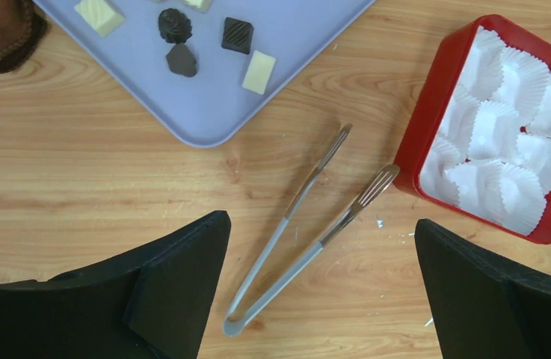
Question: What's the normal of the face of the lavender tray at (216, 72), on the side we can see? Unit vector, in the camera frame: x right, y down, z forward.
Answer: x=0.05, y=0.10, z=-0.99

